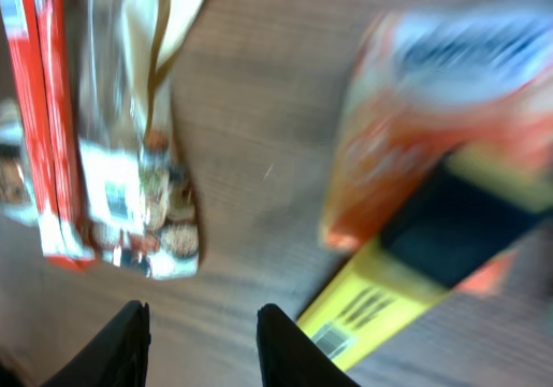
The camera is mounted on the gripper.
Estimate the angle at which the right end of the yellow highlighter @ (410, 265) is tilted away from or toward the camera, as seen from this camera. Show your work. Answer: Ends: right (518, 166); left (318, 349)
Axis, left to right (right, down, forward): (0.36, -0.71, -0.61)
Result: 39° toward
